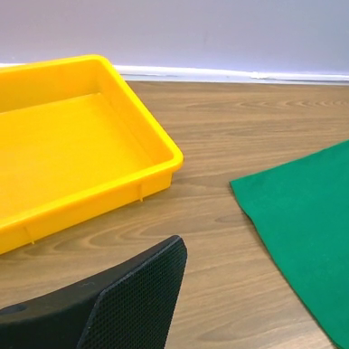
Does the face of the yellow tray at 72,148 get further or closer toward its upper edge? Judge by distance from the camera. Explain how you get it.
Normal (right, down, forward): (0.03, -0.65, -0.76)
Result: further
